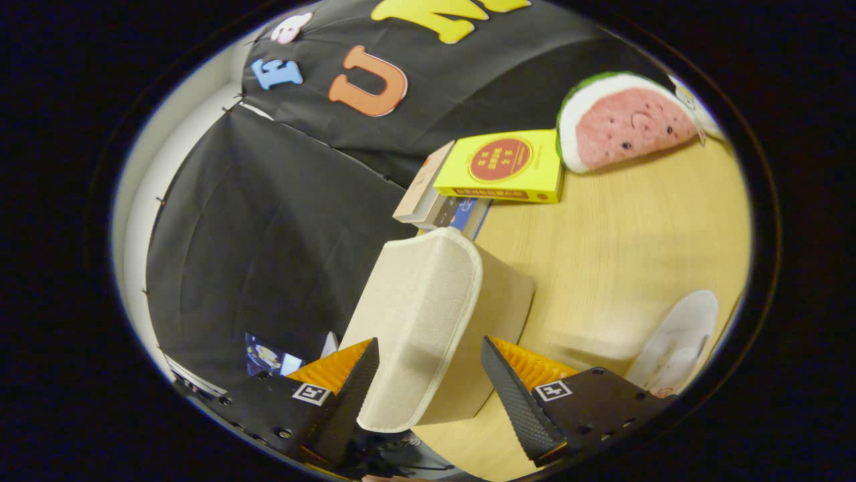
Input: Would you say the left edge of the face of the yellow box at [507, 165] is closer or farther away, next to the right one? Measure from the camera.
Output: farther away
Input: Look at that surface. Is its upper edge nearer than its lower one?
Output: no
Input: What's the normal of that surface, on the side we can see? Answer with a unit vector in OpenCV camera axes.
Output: [-0.62, -0.38, -0.69]
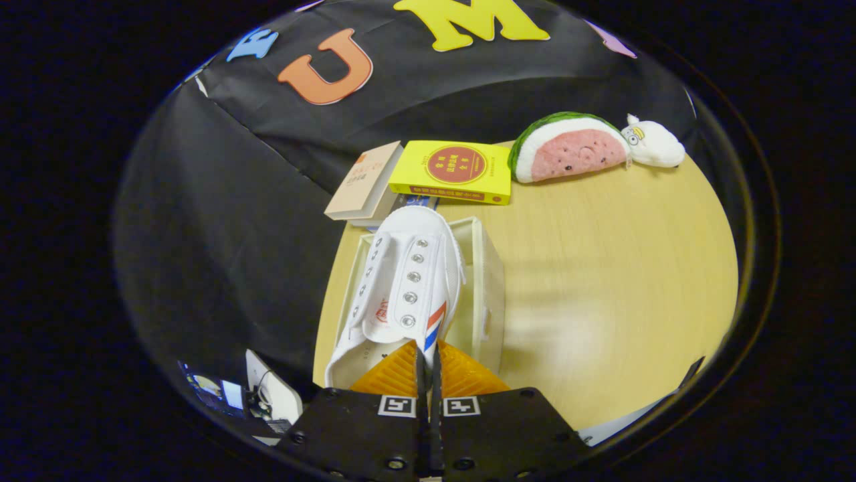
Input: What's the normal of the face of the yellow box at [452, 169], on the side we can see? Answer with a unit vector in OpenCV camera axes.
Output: [-0.16, -0.39, -0.91]
